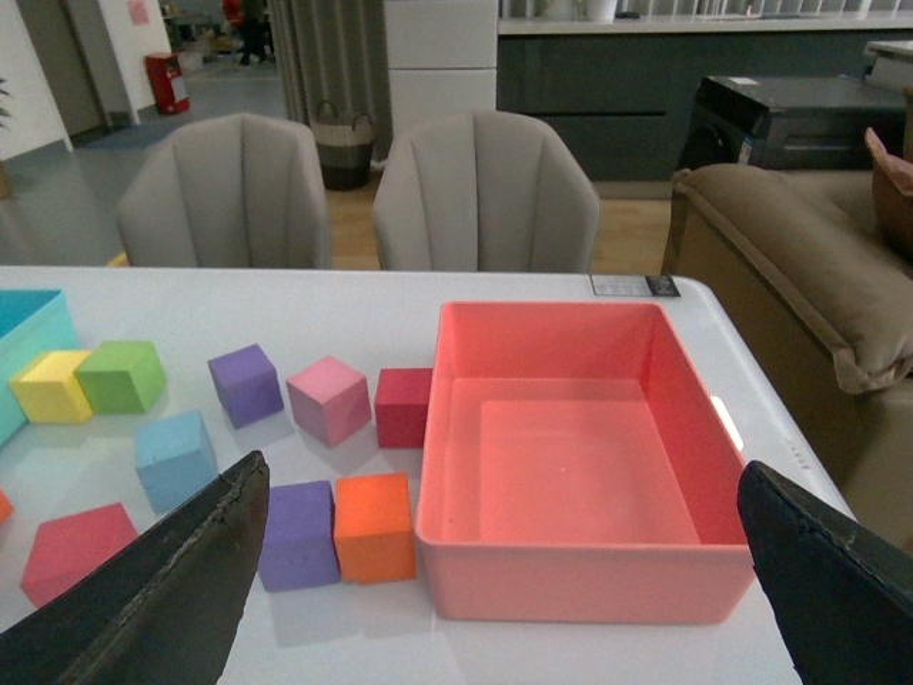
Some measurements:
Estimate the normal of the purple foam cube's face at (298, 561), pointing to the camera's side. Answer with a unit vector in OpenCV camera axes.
x=0.18, y=0.54, z=-0.82

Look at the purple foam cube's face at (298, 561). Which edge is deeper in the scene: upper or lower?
Lower

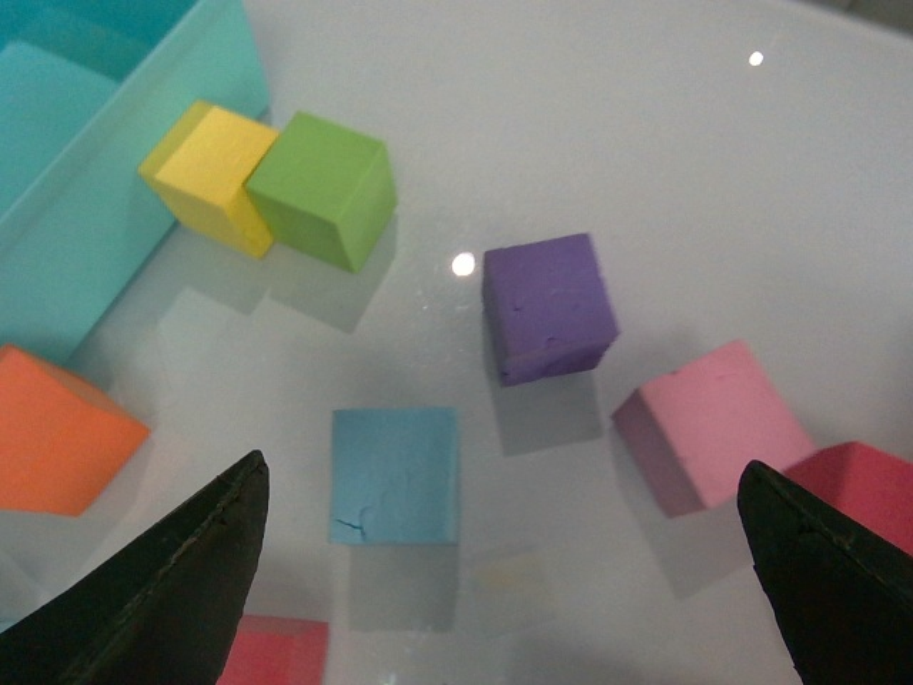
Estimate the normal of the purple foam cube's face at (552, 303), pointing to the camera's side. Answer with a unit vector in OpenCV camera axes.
x=-0.04, y=-0.30, z=-0.95

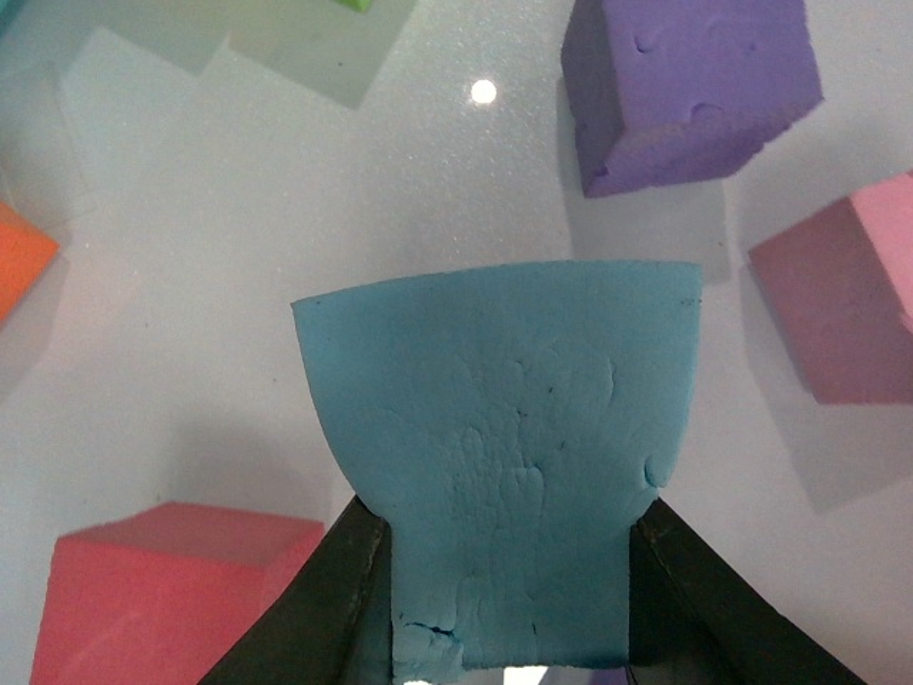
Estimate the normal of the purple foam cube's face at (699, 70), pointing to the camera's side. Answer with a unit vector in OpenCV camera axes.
x=-0.04, y=-0.04, z=-1.00

